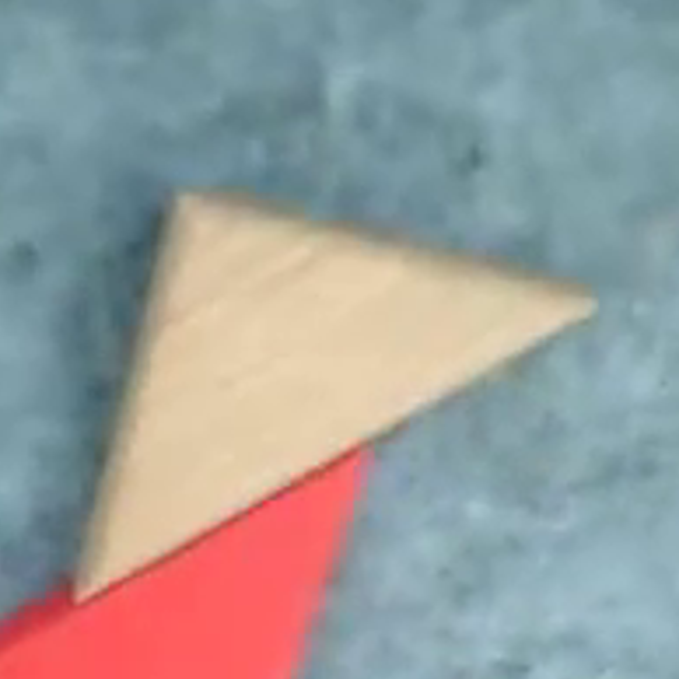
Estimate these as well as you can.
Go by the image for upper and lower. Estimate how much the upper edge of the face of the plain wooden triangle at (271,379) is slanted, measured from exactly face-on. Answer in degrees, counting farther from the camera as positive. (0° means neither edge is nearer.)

-16

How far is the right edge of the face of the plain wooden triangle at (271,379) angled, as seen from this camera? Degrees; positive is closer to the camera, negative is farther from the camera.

-7

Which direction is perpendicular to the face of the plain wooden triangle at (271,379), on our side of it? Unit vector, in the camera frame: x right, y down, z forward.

x=0.16, y=0.25, z=-0.96

